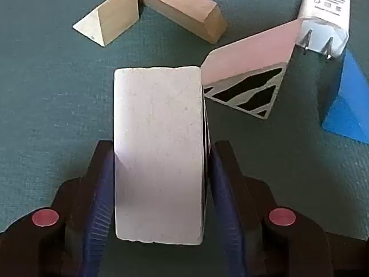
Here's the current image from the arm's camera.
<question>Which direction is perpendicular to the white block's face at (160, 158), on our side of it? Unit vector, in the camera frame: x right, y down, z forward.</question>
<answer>[-0.13, 0.06, -0.99]</answer>
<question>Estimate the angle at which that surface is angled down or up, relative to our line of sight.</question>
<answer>7 deg down</answer>
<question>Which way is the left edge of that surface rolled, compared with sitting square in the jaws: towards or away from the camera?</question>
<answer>away</answer>
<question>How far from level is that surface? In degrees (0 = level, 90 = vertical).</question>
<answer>35 deg</answer>
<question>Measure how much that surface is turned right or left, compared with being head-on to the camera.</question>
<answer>11 deg left</answer>
